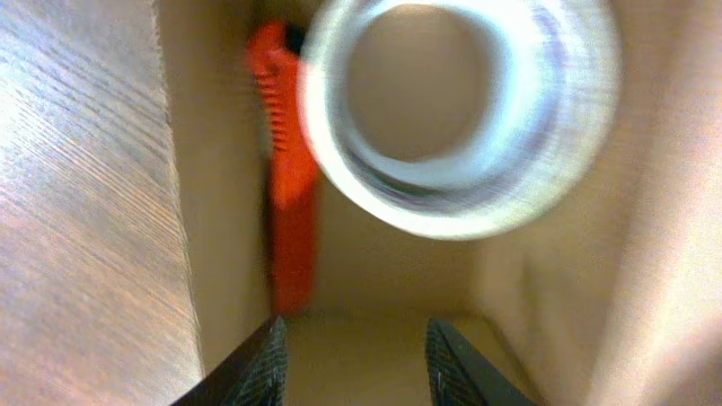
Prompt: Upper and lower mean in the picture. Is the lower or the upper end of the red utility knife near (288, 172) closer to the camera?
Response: the upper end

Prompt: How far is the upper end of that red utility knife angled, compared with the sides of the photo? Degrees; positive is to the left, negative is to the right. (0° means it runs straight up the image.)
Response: 5

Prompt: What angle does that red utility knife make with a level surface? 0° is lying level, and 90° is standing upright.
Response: 4 degrees

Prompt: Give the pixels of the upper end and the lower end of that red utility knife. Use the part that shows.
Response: (275, 21) and (300, 312)

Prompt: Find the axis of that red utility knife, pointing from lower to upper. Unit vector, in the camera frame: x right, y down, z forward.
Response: (-0.01, -0.93, -0.36)

